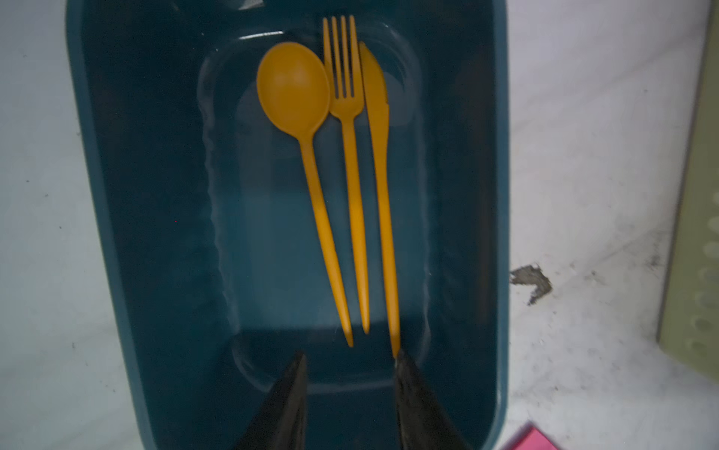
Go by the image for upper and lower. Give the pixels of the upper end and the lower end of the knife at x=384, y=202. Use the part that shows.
x=372, y=40 and x=395, y=353
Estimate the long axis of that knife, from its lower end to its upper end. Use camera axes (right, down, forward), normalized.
x=-0.09, y=-0.99, z=-0.13
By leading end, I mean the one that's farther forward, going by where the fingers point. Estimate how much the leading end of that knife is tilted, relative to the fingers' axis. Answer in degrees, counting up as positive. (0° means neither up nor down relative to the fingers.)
70
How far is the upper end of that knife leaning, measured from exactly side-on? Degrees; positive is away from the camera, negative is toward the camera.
-4
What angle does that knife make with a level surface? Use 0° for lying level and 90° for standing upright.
1 deg
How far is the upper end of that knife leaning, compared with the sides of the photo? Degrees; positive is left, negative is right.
4
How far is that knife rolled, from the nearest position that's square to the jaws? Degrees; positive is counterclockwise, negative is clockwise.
6
